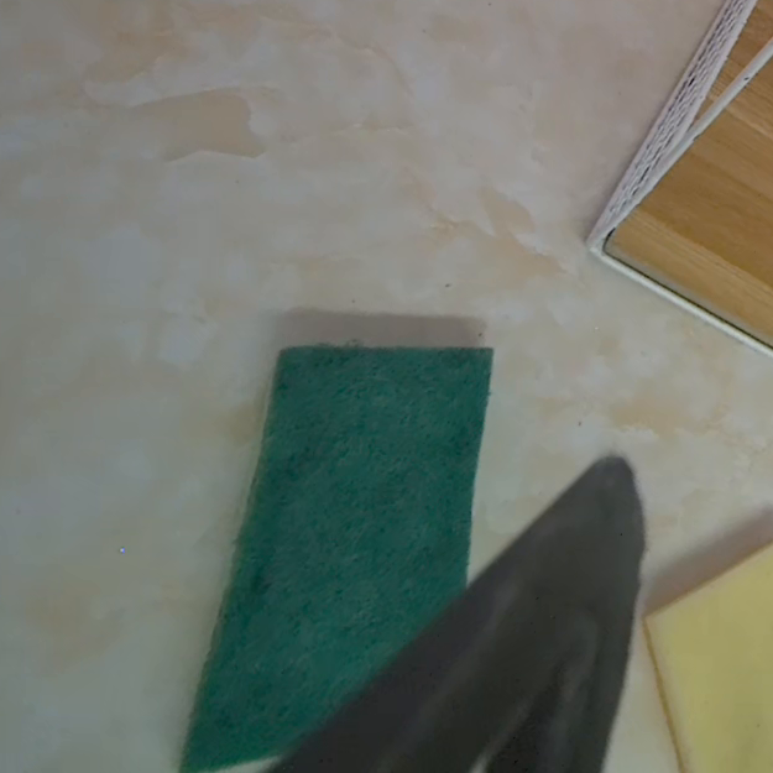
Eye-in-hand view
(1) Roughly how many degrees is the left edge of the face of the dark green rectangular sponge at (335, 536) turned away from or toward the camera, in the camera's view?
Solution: 7° toward
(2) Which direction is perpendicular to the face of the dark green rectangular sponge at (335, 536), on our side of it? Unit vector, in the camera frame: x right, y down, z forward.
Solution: [0.16, -0.22, -0.96]
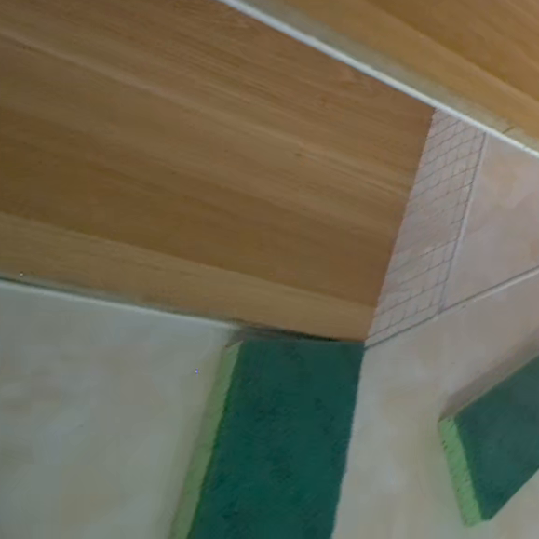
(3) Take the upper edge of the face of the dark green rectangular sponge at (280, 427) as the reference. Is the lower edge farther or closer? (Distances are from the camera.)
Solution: Closer
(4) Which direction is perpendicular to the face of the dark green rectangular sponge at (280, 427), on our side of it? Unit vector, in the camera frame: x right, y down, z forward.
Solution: [0.49, -0.22, -0.84]
